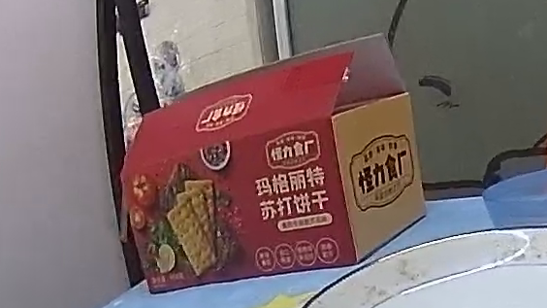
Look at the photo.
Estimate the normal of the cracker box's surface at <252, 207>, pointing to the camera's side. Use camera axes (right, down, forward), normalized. (-0.58, 0.19, -0.79)
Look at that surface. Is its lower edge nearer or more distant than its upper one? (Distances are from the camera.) More distant.
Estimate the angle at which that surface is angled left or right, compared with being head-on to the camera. 38° left.
